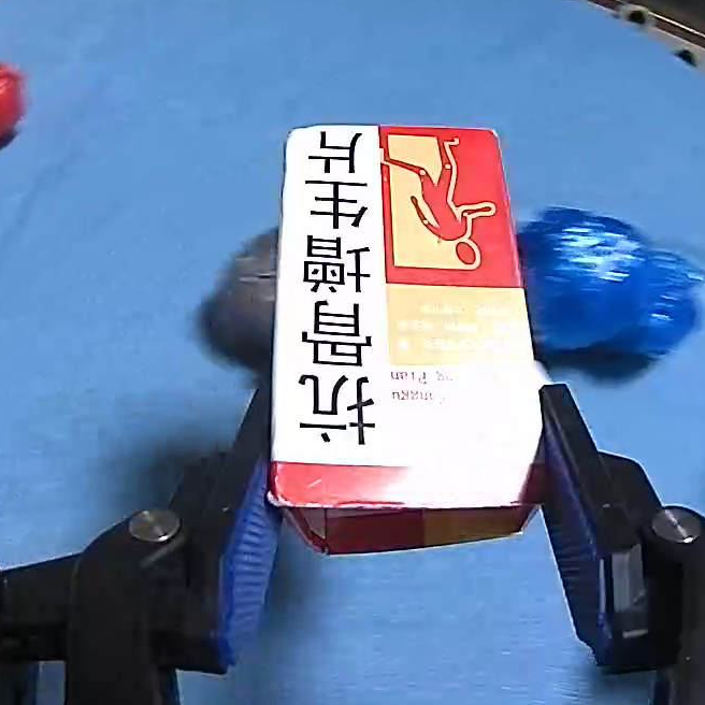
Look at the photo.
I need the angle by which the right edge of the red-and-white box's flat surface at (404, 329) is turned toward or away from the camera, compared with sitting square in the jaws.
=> Away by 8°
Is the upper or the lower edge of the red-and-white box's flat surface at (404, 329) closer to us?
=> Lower
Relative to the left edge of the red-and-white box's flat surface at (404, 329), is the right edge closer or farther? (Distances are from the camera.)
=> Farther
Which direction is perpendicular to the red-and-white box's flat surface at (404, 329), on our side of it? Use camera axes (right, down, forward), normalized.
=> x=0.09, y=-0.41, z=-0.91
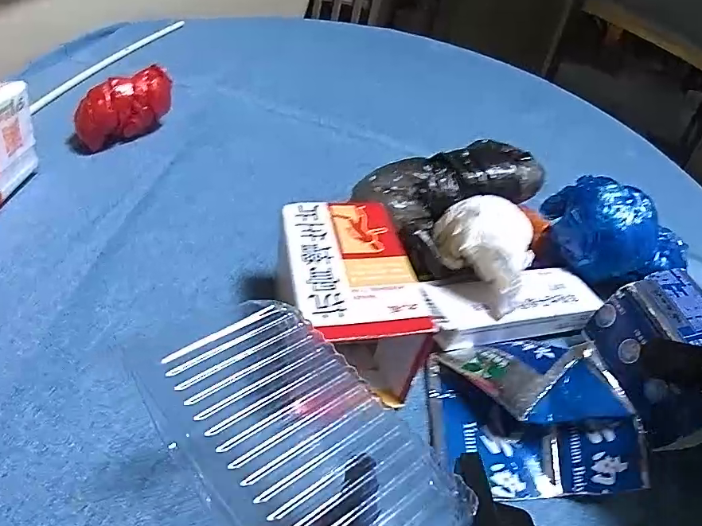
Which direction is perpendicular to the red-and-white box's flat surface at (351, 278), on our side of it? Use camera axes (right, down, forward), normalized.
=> x=0.13, y=-0.75, z=-0.64
